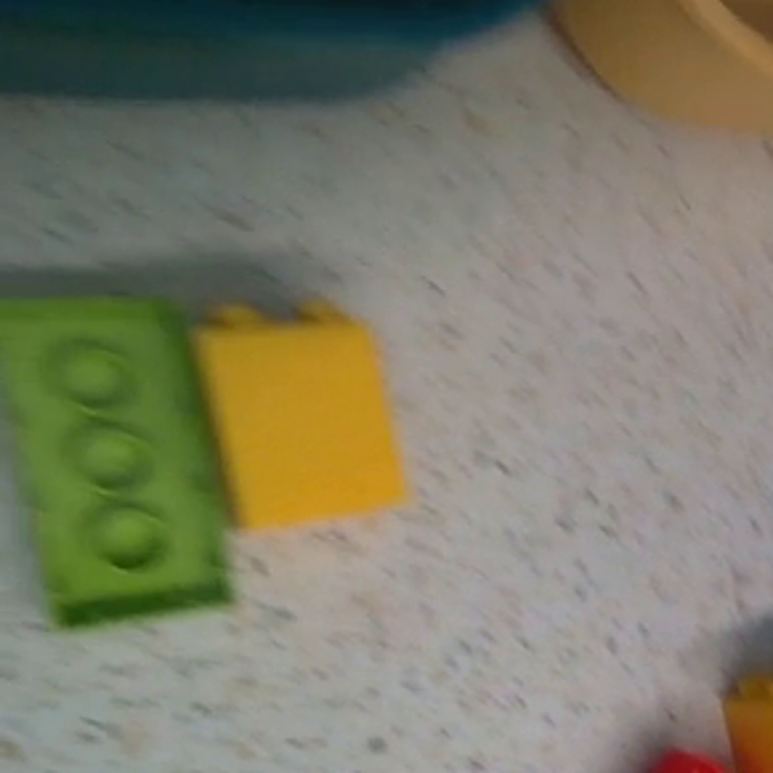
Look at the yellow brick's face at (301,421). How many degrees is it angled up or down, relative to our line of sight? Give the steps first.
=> Normal (right, down, forward): [0.22, -0.15, -0.96]
Result: Up by 7 degrees
